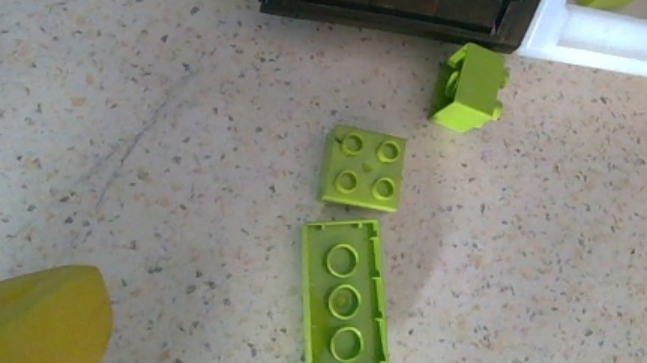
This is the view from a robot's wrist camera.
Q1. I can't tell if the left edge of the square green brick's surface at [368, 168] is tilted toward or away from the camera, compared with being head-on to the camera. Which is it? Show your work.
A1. Normal (right, down, forward): x=0.17, y=-0.13, z=-0.98
Result: Toward.

